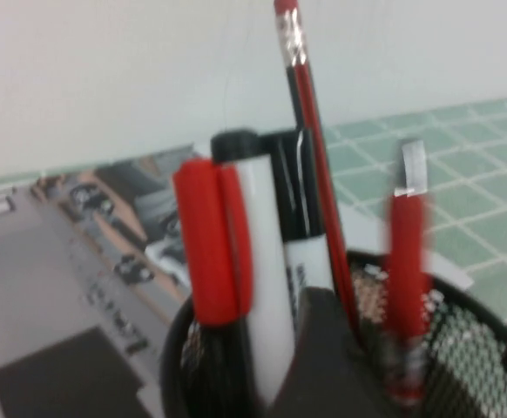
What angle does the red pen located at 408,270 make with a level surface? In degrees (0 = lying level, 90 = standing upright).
61 degrees

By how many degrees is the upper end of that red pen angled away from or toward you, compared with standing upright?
26 degrees away

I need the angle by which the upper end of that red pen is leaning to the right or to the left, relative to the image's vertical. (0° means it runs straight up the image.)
2 degrees right

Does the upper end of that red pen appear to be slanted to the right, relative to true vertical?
no

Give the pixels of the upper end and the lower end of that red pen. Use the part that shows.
412,139 and 404,407

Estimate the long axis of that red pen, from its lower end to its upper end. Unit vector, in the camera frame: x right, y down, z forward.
x=0.02, y=-1.00, z=-0.04

